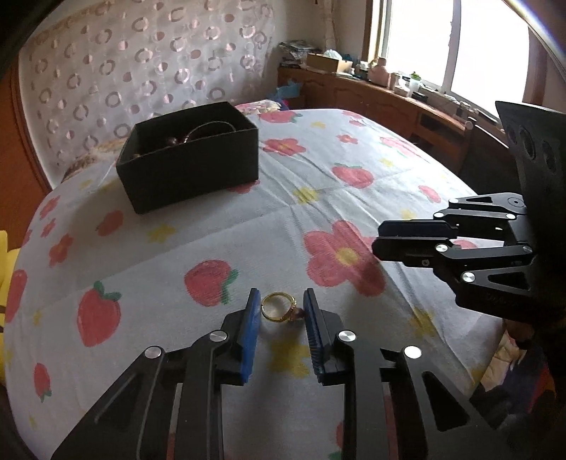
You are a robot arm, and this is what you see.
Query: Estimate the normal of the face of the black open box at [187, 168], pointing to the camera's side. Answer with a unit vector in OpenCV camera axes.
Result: x=0.42, y=0.68, z=-0.60
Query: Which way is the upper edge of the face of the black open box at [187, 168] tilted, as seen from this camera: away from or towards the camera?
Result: towards
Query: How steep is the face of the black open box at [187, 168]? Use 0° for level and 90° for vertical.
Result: 89 degrees
